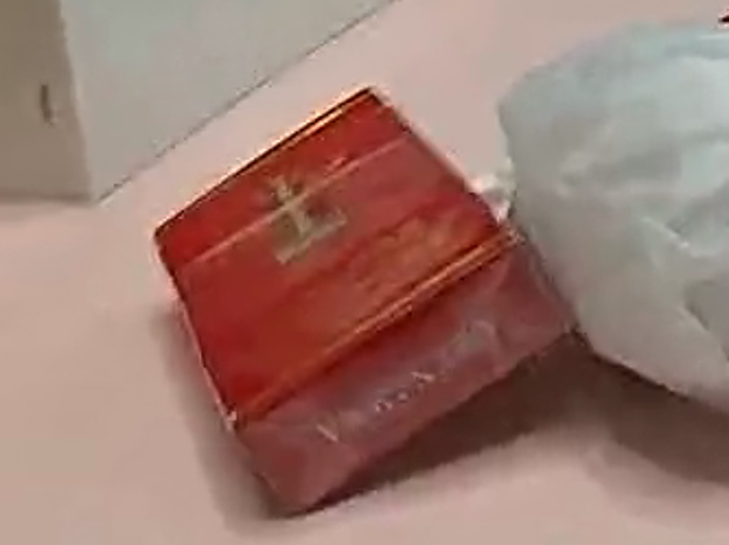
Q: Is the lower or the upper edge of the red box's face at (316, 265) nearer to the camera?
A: Lower
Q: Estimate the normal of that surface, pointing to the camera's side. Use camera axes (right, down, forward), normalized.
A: (-0.45, -0.73, -0.51)
